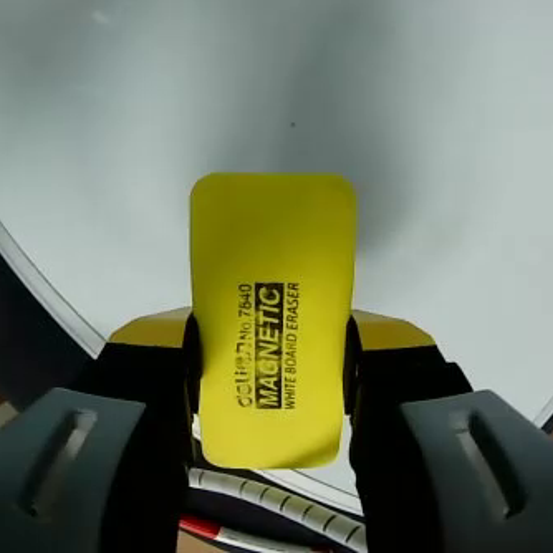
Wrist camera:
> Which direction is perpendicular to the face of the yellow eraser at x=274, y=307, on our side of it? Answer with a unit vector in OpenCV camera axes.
x=0.04, y=0.17, z=-0.99
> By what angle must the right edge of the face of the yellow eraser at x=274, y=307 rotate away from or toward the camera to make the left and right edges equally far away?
turn it 2 deg toward the camera
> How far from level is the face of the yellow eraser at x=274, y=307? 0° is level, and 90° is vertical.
6 deg
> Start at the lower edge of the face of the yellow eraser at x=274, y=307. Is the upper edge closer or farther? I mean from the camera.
closer
